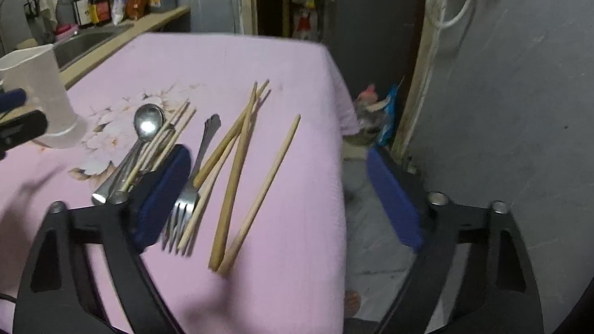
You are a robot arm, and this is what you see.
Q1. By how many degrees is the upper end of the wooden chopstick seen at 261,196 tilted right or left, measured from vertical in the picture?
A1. 26 degrees right

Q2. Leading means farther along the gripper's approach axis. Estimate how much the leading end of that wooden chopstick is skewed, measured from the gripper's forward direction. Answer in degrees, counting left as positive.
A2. -20

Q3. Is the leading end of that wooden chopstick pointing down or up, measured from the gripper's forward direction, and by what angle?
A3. 15 degrees up

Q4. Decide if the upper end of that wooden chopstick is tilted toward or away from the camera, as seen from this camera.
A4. Away from the camera

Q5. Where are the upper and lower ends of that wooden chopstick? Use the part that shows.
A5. 299,115 and 220,274

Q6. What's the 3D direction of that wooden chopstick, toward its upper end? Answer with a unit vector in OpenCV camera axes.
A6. x=0.27, y=-0.73, z=0.63

